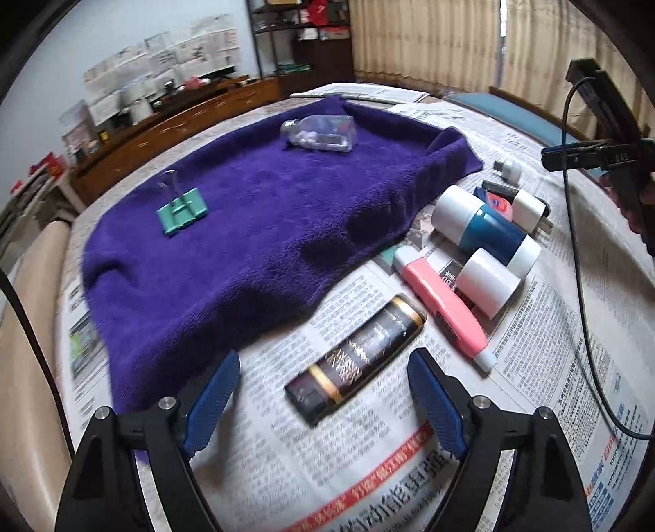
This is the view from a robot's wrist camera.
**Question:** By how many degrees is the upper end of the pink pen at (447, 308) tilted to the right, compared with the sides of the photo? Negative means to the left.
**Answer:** -39

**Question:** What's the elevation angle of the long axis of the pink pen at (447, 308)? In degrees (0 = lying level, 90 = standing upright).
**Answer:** 1 degree.

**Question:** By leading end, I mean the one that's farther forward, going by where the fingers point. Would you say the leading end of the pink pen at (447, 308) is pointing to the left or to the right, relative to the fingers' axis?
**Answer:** Left.

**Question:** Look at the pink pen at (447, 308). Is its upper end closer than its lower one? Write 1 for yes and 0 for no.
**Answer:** 0

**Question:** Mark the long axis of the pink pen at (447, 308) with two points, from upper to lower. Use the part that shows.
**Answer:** (397, 249) and (492, 369)

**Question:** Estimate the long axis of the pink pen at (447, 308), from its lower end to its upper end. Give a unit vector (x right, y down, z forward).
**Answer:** [-0.46, -0.67, 0.58]

